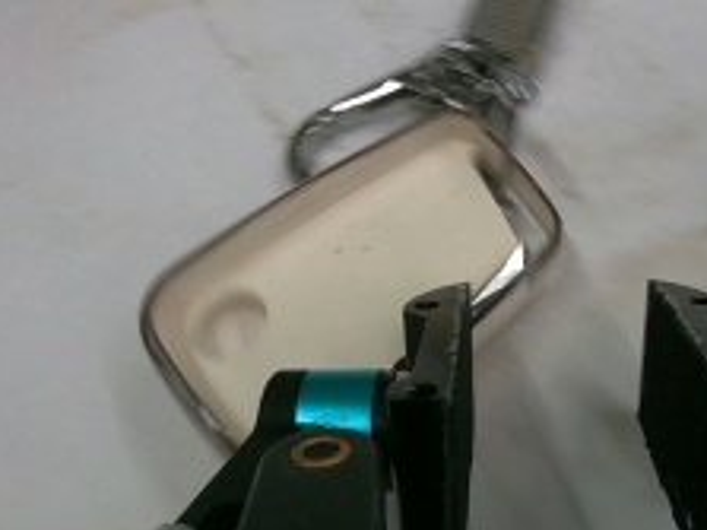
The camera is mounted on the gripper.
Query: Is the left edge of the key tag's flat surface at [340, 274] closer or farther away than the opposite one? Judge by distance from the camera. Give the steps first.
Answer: Normal (right, down, forward): x=-0.22, y=-0.51, z=-0.83
Result: Farther away
